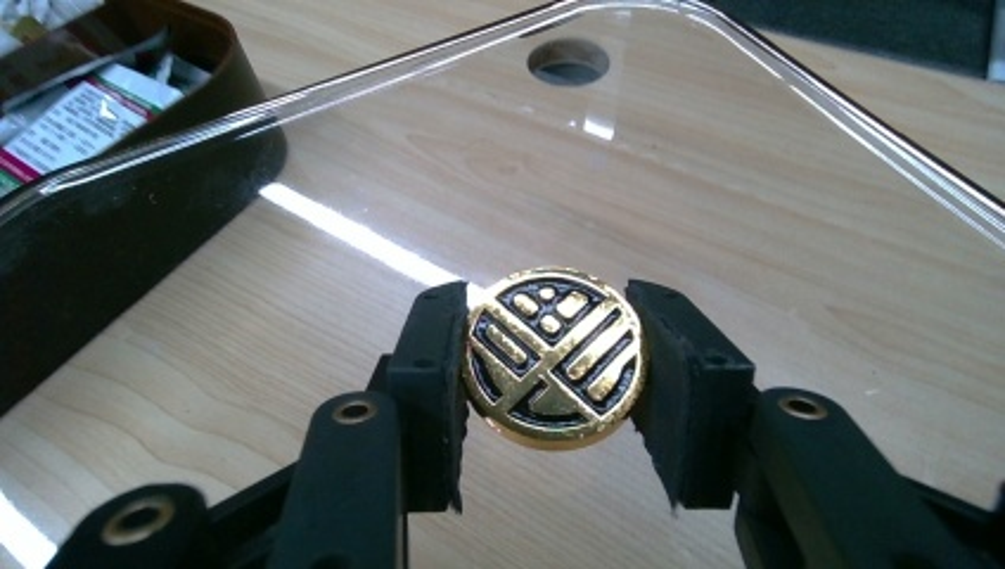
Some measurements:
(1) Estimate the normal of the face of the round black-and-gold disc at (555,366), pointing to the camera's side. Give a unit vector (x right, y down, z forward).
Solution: x=-0.09, y=-0.50, z=-0.86
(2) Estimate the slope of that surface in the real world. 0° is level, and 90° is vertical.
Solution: 4°.
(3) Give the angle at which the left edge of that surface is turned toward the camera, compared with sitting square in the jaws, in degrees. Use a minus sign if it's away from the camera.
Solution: -6
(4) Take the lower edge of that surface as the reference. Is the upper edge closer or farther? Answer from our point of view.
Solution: Farther.
